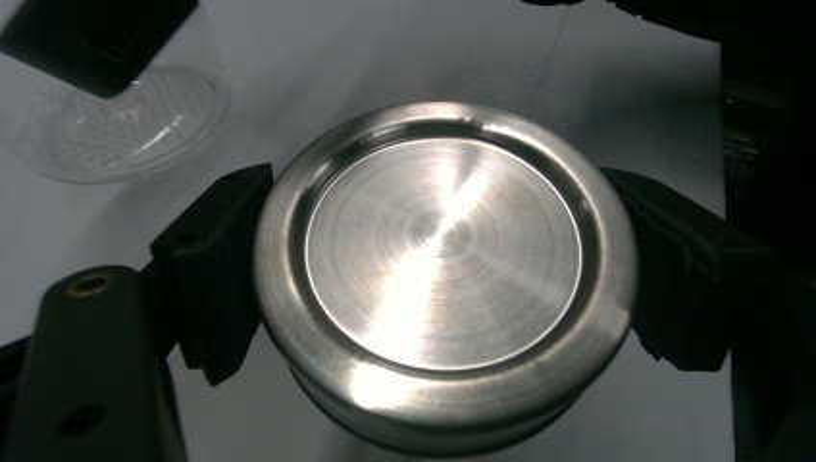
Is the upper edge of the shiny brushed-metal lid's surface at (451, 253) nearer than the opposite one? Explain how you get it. Normal (right, down, forward): [-0.04, -0.52, -0.85]
Result: no
